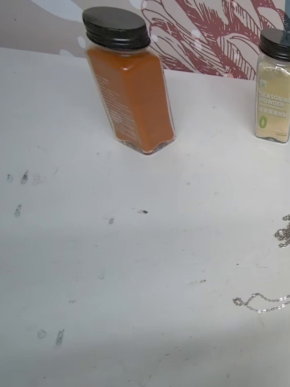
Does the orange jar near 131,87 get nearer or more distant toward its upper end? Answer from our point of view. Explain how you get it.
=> Ends: upper 108,6; lower 150,153
Axis, lower to upper (right, down, forward): (-0.20, -0.75, -0.63)
Result: Nearer.
